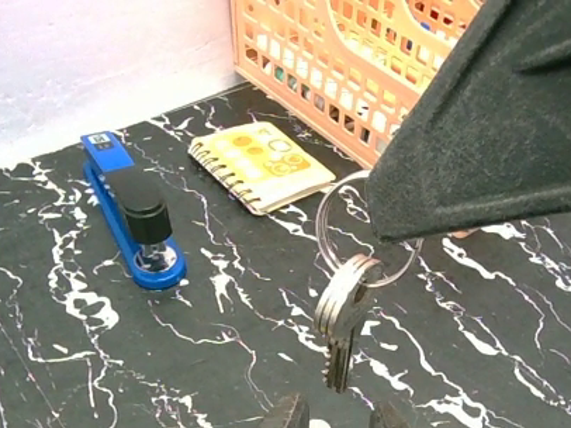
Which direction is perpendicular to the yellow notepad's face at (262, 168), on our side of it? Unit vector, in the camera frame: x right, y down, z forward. x=0.06, y=-0.77, z=-0.63
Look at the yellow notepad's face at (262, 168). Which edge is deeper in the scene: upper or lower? Upper.
